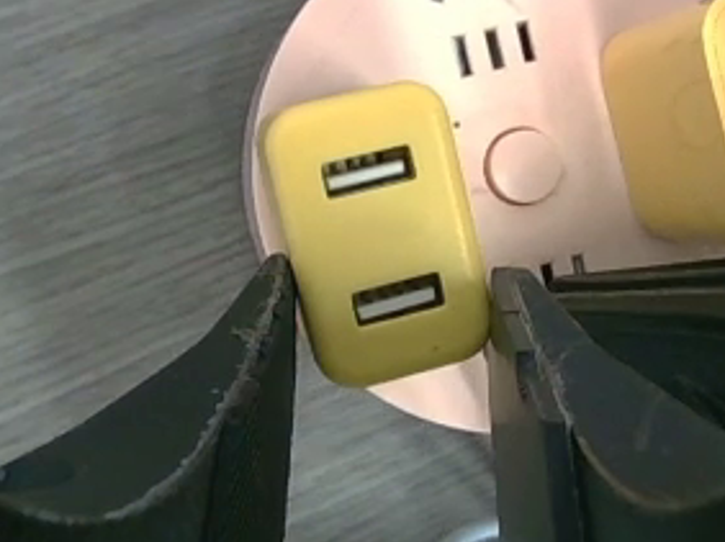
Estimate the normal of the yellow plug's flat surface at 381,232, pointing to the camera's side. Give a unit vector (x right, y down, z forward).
[0.11, 0.07, -0.99]
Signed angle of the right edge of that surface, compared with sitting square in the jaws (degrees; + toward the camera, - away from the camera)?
-9
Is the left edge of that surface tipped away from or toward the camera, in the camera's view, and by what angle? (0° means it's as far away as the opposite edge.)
8 deg toward
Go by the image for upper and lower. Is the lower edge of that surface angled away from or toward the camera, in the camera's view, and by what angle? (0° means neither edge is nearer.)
2 deg away
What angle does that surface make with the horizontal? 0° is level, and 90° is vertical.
2 deg
